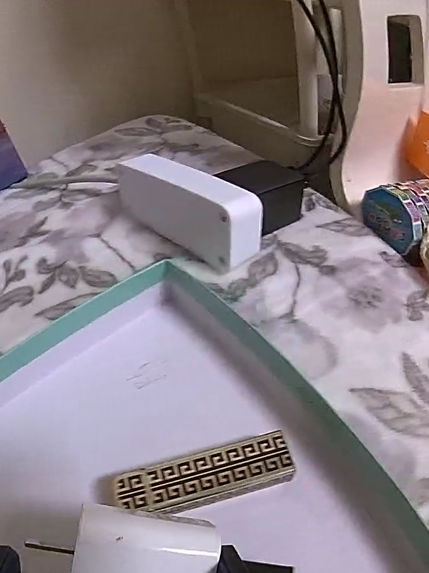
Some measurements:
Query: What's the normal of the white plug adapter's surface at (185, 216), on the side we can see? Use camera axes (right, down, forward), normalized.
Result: [-0.72, 0.40, -0.57]
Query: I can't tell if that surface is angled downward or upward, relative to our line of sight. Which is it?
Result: down
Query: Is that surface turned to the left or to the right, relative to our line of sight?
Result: left
